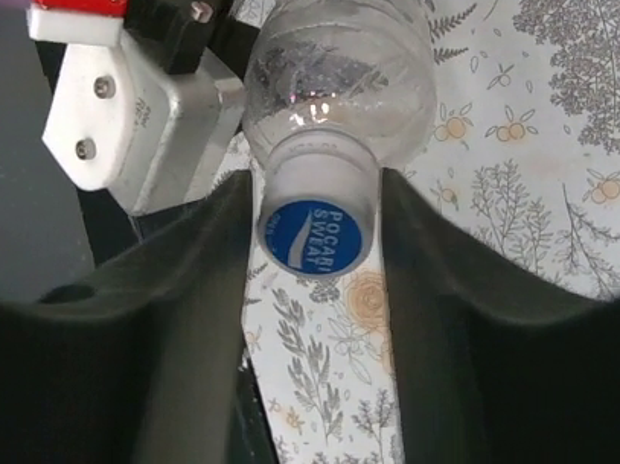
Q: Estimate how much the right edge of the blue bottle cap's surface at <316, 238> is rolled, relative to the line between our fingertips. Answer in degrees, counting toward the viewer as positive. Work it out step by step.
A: Normal (right, down, forward): [-0.10, 0.60, -0.79]
Line between the fingertips: [1.00, 0.00, -0.02]
Result: 4
